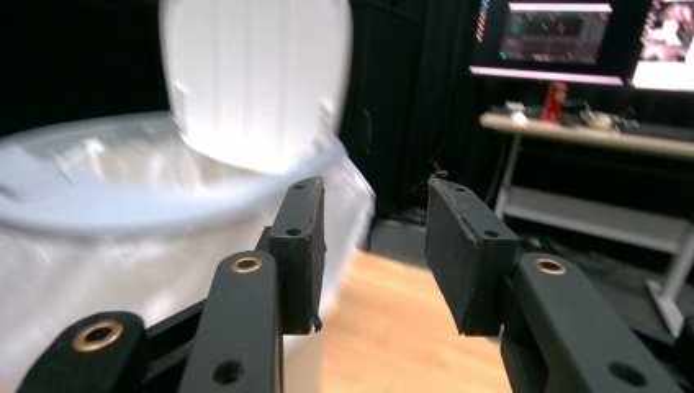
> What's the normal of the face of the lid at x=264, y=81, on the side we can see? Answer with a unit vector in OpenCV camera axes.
(-0.44, 0.28, -0.85)
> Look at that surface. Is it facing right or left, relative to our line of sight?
Left
